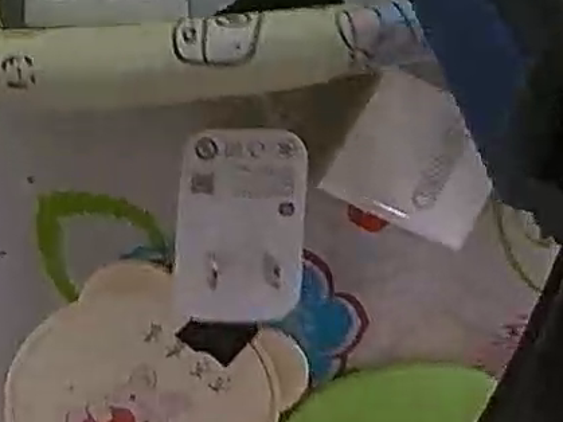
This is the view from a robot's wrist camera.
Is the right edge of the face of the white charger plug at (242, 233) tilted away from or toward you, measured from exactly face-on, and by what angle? away from me by 6 degrees
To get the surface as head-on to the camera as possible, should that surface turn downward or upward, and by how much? turn it upward by 6 degrees
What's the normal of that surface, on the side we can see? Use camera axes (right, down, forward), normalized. (0.14, 0.07, -0.99)
